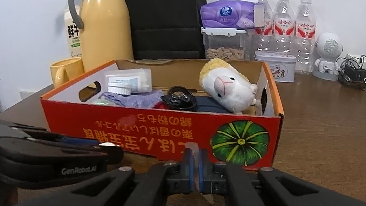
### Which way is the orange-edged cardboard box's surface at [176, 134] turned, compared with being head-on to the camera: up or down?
down

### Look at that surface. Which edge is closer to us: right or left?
the right edge

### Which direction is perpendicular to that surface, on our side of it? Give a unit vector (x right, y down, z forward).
x=-0.27, y=0.45, z=-0.85

